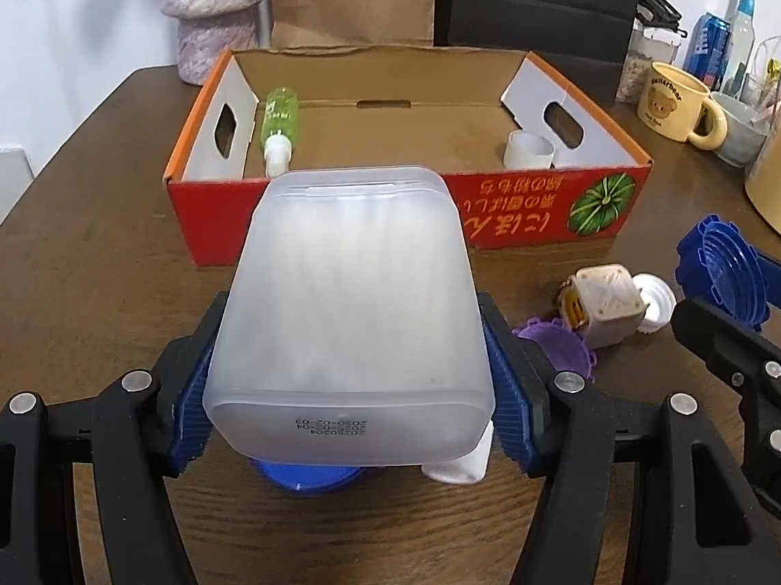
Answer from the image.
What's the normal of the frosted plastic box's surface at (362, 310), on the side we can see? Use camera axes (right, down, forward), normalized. [0.07, -0.58, -0.81]
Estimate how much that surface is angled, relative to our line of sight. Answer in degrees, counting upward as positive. 33
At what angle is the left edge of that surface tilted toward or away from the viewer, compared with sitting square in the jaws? away by 1°
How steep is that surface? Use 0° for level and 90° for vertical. 3°
